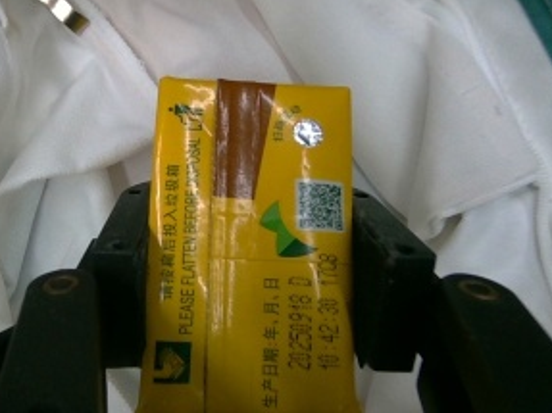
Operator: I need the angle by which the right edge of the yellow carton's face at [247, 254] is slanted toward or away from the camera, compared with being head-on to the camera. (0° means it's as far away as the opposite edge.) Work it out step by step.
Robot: Normal (right, down, forward): (0.16, -0.12, -0.98)
Result: Away by 5°
